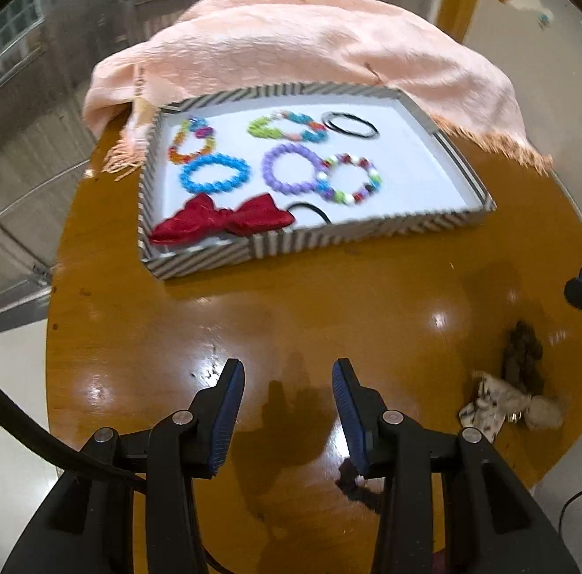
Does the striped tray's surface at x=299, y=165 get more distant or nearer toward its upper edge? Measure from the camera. more distant
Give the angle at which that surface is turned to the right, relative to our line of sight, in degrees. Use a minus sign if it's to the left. 7
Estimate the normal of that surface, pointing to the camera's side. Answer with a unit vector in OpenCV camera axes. [0.06, -0.37, -0.93]
